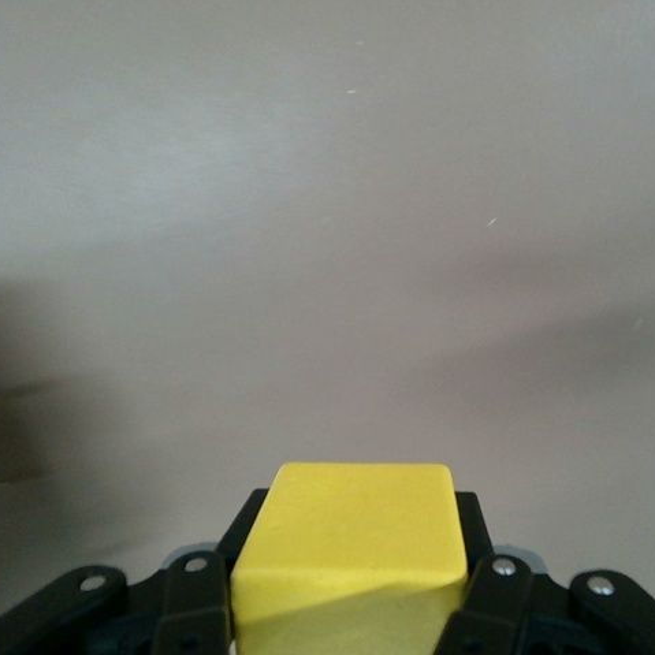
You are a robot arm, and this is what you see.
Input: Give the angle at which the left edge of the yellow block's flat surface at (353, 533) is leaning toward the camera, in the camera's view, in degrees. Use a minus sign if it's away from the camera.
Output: -4
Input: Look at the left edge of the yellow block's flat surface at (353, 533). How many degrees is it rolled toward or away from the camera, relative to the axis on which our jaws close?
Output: 1° toward
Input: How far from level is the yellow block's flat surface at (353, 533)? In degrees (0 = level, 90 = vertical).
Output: 90°
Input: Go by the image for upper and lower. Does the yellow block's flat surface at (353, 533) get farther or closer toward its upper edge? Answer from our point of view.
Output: farther
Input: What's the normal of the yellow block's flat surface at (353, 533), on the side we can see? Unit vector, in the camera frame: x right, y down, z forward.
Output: x=-0.04, y=-0.96, z=-0.26
